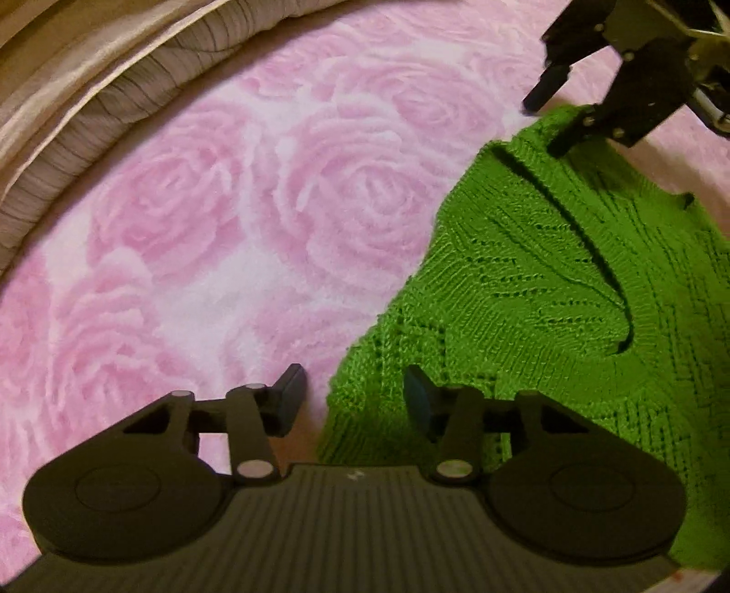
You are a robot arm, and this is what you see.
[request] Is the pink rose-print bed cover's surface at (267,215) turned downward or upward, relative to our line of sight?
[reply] Upward.
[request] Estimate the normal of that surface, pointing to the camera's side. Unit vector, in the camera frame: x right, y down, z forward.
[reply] (0.10, -0.28, -0.95)
